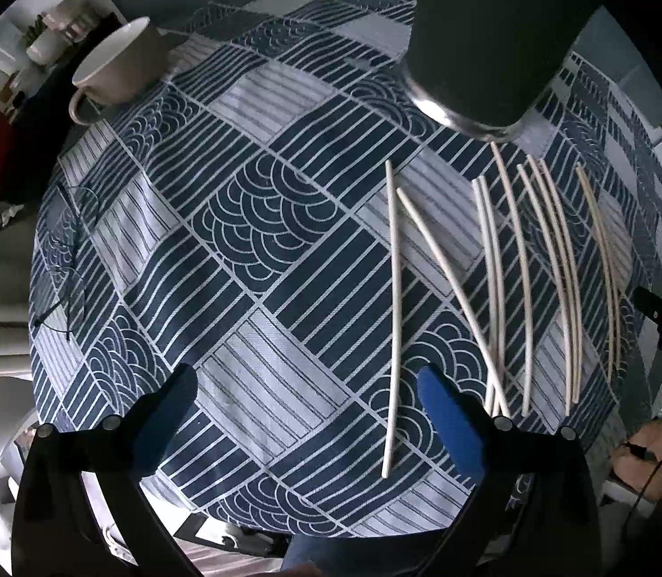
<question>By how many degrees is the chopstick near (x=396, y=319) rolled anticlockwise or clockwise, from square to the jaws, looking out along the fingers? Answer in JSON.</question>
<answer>{"direction": "none", "degrees": 0}</answer>
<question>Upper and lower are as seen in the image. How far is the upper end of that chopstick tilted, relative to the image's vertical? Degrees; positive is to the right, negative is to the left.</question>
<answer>0</answer>
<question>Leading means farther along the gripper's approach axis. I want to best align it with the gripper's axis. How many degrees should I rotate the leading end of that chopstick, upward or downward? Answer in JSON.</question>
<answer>{"turn": "down", "degrees": 69}</answer>
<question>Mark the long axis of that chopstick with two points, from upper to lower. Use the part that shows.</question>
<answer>(x=387, y=159) and (x=384, y=478)</answer>
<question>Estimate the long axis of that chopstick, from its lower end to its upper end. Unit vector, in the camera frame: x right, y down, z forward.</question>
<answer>(0.00, -1.00, 0.10)</answer>
